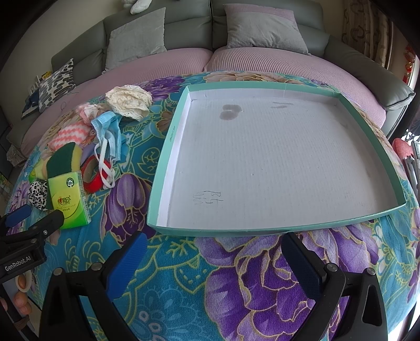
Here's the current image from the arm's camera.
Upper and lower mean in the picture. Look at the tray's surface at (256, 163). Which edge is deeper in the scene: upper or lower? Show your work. Normal (right, down, forward): (-0.14, -0.57, -0.81)
Result: The upper edge
